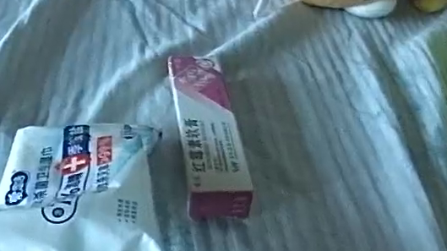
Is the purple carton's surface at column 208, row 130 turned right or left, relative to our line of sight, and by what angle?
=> 8° right
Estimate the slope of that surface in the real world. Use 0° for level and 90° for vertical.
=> 1°
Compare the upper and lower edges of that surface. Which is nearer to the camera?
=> lower
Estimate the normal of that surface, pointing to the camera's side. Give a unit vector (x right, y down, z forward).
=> x=0.12, y=-0.74, z=-0.66
